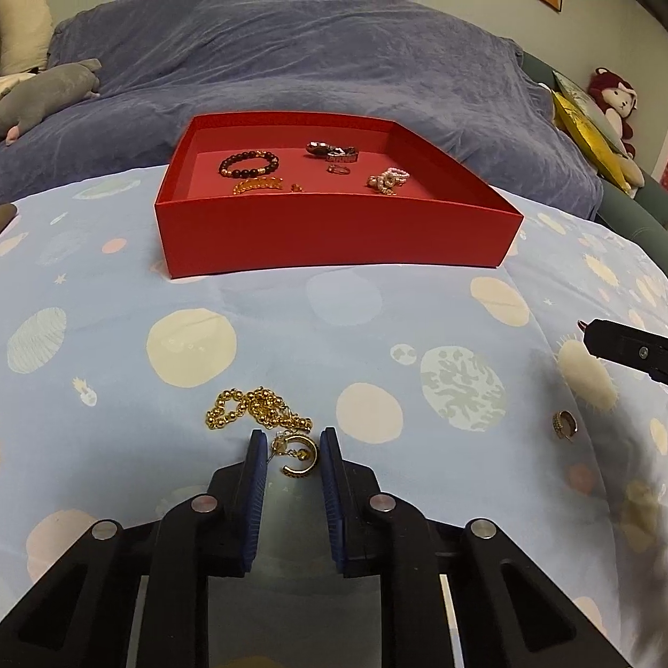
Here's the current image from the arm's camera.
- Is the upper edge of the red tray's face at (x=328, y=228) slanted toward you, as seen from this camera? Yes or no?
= Yes
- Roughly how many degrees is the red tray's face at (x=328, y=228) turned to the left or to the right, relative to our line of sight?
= 17 degrees right
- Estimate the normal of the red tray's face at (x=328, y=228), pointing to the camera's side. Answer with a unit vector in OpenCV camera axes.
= x=0.24, y=0.76, z=-0.60
